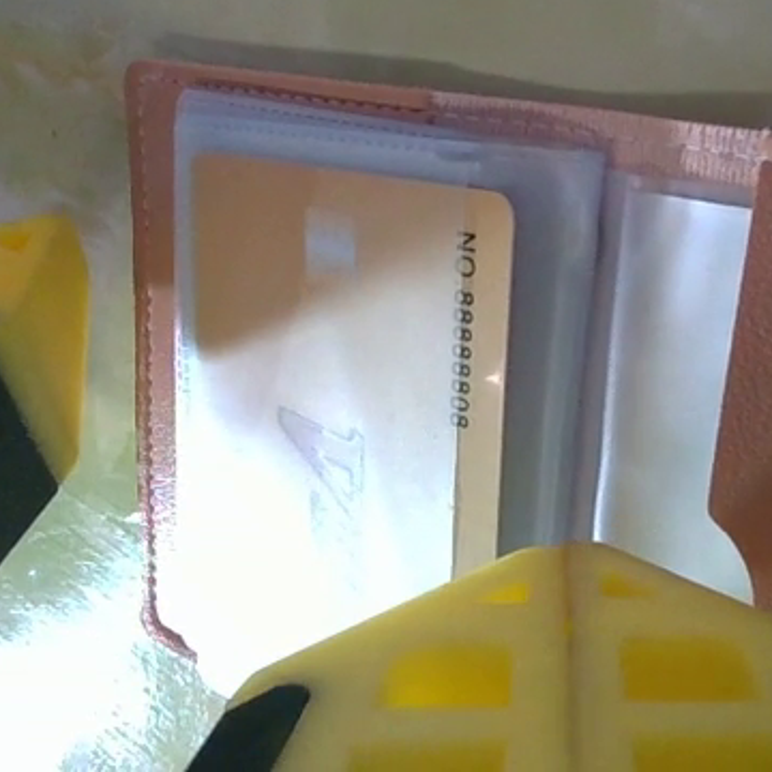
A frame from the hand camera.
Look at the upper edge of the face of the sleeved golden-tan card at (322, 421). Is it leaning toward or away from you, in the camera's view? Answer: toward
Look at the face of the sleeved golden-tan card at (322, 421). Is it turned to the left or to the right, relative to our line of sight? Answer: left
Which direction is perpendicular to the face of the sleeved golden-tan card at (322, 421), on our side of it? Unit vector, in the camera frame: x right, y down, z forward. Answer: x=-0.64, y=0.29, z=-0.71
